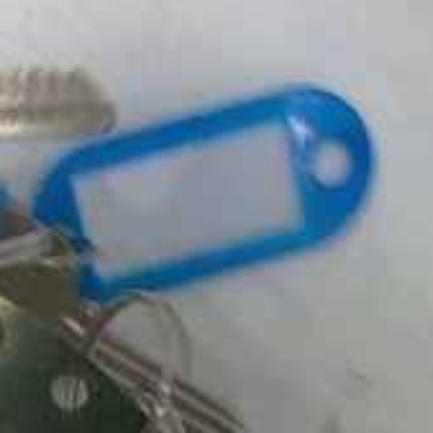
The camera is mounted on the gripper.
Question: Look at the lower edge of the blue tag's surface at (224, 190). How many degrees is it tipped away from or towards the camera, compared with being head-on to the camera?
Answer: away from the camera by 2 deg

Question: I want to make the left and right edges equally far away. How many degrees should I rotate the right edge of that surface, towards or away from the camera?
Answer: turn it towards the camera by 9 deg

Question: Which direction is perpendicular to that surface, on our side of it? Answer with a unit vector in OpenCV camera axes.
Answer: x=0.15, y=0.06, z=-0.99

